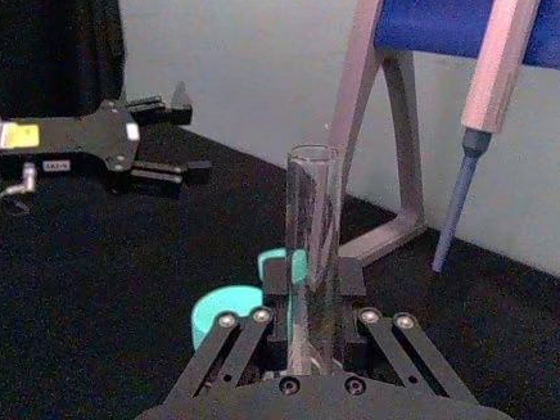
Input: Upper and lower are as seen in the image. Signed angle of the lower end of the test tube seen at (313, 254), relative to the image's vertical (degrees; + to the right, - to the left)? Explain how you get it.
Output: Ends: lower (309, 375); upper (316, 145)
Result: -2
